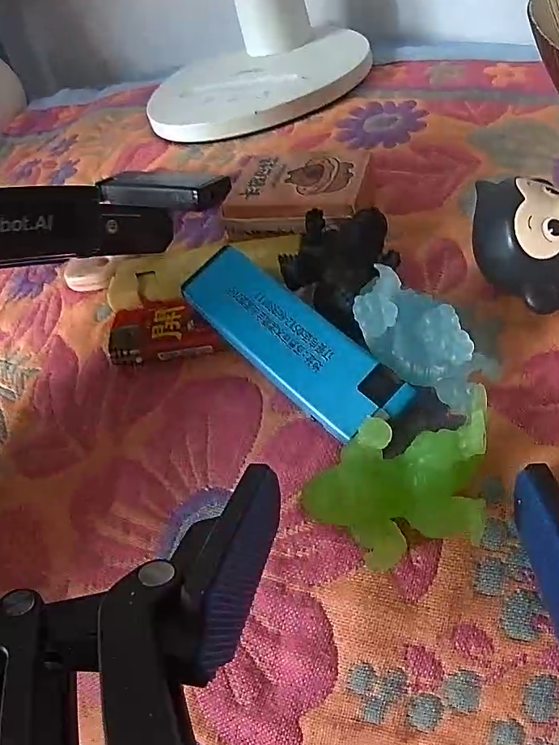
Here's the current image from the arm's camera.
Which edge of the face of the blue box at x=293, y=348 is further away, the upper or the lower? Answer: Upper.
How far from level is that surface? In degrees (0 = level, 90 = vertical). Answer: 14 degrees.
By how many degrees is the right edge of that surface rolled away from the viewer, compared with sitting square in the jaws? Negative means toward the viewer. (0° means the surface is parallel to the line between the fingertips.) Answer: -4
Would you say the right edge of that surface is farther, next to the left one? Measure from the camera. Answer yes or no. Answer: No.
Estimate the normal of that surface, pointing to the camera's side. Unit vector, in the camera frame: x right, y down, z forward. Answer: [-0.28, -0.35, -0.90]
